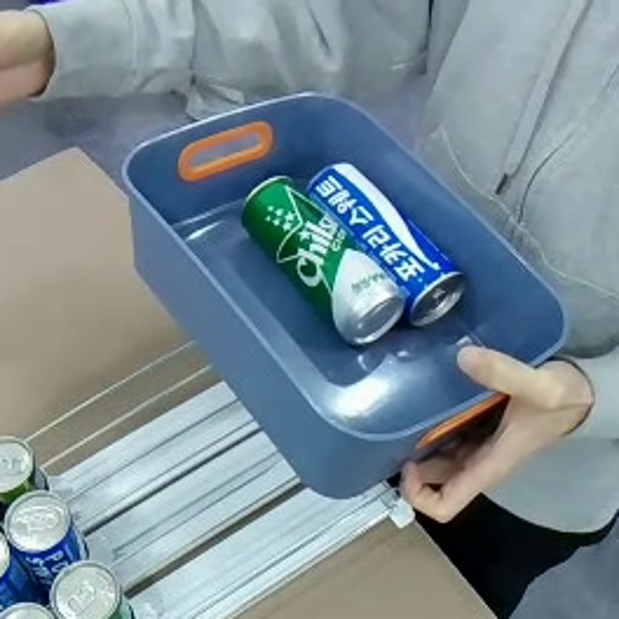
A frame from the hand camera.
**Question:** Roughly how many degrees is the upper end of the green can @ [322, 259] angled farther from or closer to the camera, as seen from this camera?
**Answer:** 27 degrees farther

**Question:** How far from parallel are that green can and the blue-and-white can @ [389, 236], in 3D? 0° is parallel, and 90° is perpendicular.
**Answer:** 0 degrees

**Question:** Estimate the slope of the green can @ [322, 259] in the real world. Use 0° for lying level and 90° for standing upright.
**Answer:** 4 degrees

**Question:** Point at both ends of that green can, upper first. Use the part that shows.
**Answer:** [254, 189] and [389, 331]

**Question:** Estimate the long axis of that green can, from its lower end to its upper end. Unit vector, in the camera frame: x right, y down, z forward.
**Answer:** [-0.60, -0.68, 0.42]

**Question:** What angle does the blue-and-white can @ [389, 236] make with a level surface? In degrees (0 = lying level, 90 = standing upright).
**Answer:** 4 degrees

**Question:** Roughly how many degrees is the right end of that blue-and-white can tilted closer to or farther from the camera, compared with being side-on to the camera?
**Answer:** 25 degrees closer

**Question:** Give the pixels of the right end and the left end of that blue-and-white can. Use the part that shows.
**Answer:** [456, 304] and [321, 170]

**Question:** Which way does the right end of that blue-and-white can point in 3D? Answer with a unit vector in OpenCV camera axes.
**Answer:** [0.61, 0.68, -0.42]

